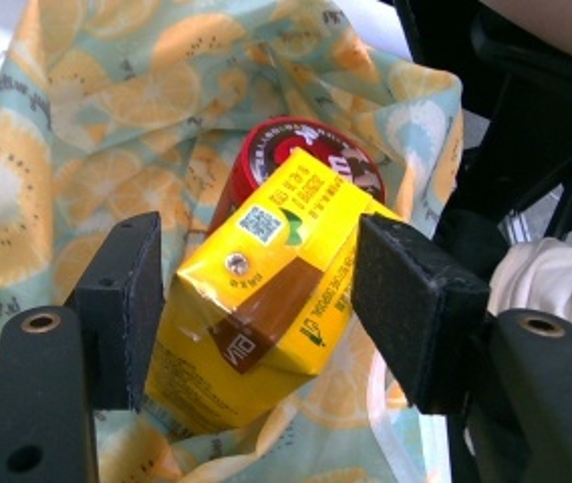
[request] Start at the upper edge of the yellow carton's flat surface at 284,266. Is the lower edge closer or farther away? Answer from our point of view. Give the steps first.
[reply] Normal (right, down, forward): (0.39, -0.51, -0.77)
Result: closer
